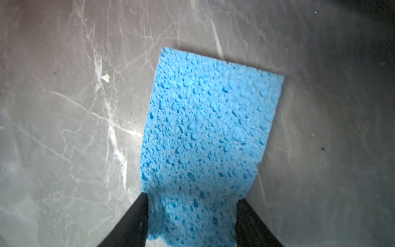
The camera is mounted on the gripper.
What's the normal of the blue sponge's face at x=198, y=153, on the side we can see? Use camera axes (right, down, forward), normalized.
x=-0.13, y=0.05, z=-0.99
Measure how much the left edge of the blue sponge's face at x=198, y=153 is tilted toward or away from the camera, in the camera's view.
Away by 7 deg.
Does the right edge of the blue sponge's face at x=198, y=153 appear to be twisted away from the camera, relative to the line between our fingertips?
Nope.
